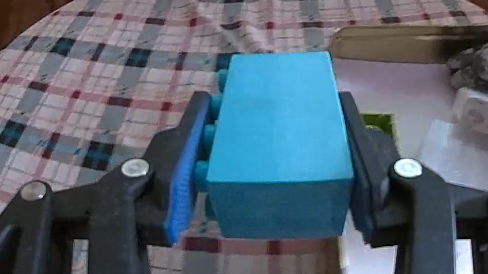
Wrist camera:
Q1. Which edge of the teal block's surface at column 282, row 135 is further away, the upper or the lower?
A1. upper

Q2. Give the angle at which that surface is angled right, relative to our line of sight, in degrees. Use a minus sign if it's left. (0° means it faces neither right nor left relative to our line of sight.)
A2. -3

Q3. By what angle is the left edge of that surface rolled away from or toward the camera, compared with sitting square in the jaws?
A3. 4° away

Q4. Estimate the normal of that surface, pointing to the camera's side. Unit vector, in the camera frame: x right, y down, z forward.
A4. x=-0.10, y=-0.69, z=-0.71

